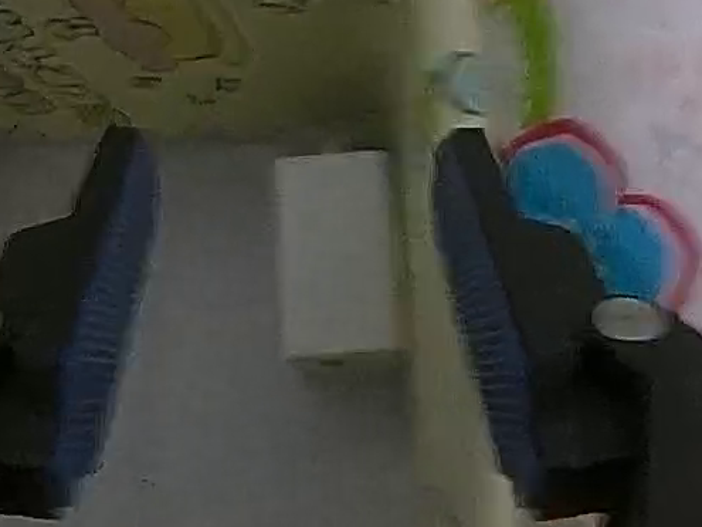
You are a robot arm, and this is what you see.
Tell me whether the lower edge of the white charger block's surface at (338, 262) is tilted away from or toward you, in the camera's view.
Toward me.

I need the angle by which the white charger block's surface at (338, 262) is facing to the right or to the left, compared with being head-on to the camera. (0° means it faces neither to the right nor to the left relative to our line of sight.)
To the left by 7°.

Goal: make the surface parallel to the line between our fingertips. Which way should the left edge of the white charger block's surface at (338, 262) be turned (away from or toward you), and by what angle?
Turn it toward me by 10°.

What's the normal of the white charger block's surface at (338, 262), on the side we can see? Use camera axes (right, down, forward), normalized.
[-0.10, -0.21, -0.97]

